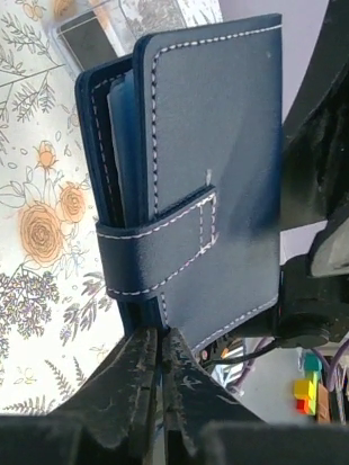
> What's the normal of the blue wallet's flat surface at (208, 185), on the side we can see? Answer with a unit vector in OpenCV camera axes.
(0.75, 0.25, -0.61)
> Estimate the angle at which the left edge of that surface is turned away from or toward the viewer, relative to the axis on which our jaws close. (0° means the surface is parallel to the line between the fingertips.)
Toward by 48°
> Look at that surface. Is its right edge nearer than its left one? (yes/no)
No
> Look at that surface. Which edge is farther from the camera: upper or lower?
Lower
